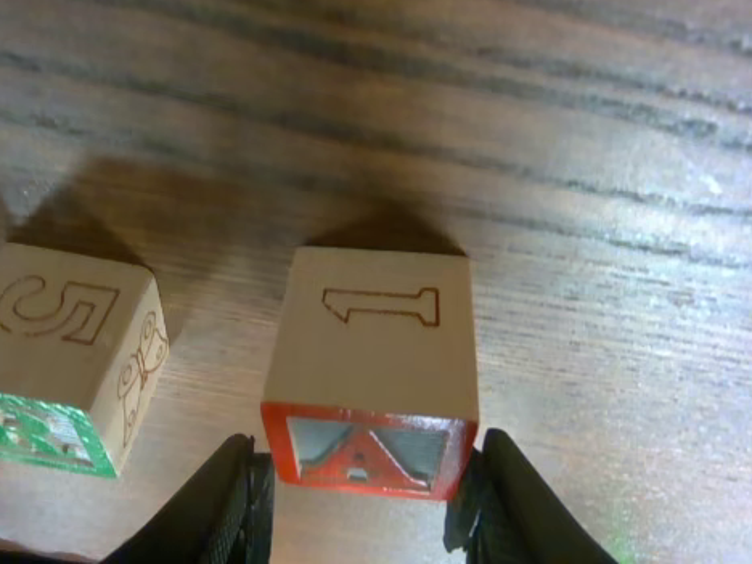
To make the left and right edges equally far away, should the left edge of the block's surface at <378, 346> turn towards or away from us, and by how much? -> turn it away from us by 2 deg
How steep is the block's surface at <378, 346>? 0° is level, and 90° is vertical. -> 82 deg
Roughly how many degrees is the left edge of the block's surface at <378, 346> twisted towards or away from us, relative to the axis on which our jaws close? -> away from us by 2 deg
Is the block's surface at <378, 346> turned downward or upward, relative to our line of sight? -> upward
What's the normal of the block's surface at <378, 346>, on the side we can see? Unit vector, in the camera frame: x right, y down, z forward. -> [0.03, -0.57, -0.82]
